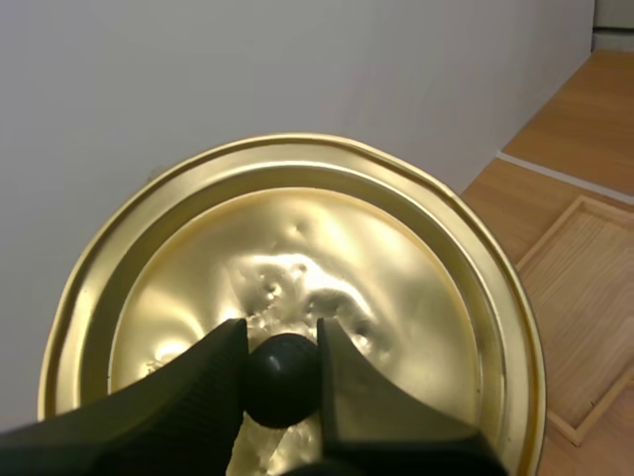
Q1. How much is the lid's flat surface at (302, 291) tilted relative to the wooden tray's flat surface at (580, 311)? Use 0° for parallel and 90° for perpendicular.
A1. 36°

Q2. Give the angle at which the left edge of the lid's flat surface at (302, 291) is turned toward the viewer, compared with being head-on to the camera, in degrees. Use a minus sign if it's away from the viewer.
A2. -4

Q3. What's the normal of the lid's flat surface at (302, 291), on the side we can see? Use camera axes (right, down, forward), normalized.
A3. [-0.04, -0.14, -0.99]

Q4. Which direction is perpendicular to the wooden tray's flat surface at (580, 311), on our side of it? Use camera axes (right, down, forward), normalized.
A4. [-0.44, -0.53, -0.72]

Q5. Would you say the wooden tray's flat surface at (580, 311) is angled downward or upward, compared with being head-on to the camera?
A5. Up

